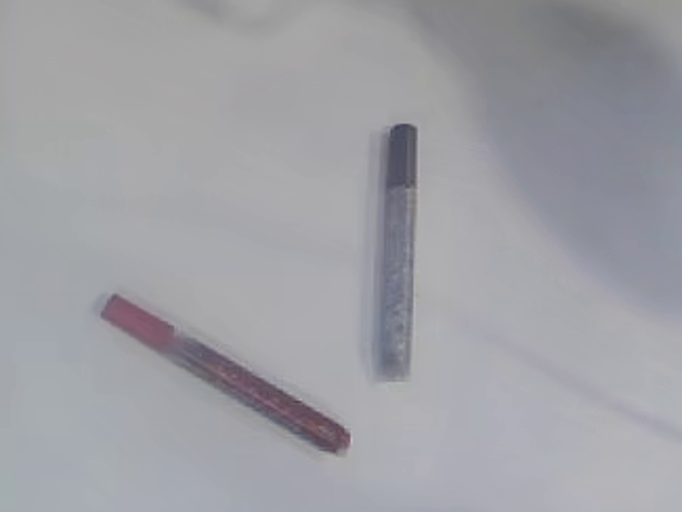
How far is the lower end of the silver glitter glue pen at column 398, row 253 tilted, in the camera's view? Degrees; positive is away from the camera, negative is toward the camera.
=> -17
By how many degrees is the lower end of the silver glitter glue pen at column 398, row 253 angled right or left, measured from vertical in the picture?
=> 2° left
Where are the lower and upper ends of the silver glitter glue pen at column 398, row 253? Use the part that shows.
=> column 394, row 379 and column 403, row 124
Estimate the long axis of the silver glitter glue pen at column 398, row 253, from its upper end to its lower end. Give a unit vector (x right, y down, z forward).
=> x=-0.03, y=0.96, z=-0.28
